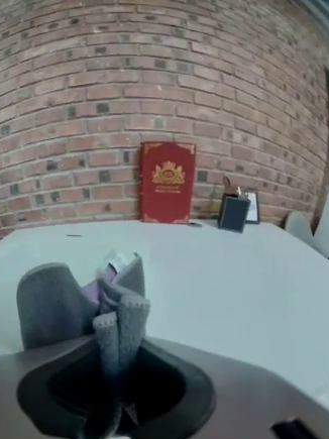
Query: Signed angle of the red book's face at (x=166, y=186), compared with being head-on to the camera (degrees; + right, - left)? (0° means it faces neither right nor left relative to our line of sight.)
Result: 4
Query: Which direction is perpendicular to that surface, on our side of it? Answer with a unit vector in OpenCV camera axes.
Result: [0.05, 0.29, -0.96]
